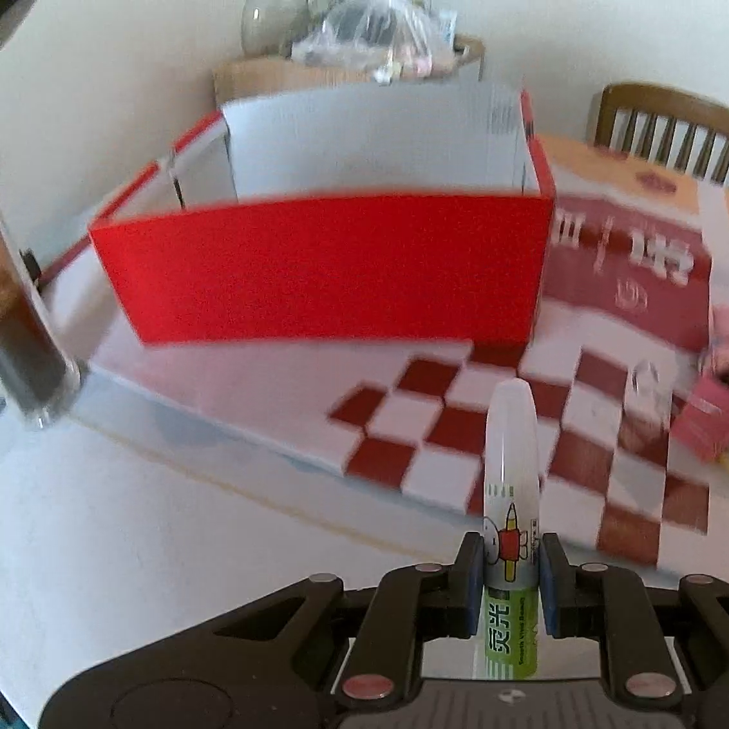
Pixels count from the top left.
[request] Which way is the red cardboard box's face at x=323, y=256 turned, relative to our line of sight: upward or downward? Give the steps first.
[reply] Normal (right, down, forward): [-0.14, 0.77, -0.62]
Result: Downward
